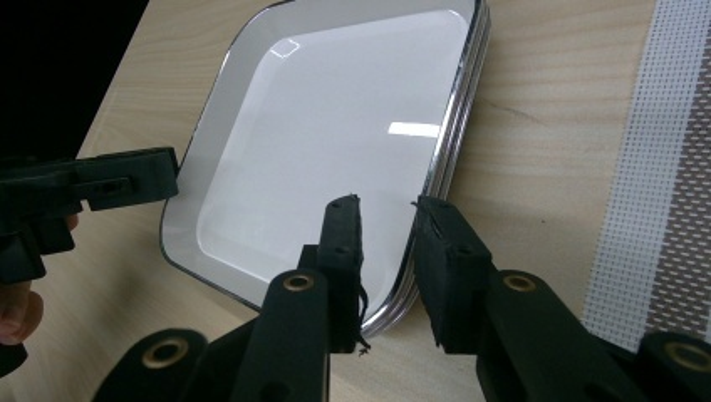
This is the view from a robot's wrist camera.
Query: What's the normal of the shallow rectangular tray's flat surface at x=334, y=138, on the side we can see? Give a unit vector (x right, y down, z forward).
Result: [-0.53, -0.28, -0.80]
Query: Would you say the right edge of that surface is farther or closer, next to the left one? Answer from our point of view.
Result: Closer.
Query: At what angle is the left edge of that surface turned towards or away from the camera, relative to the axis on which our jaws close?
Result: 32 degrees away.
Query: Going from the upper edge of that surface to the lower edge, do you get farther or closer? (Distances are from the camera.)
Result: Closer.
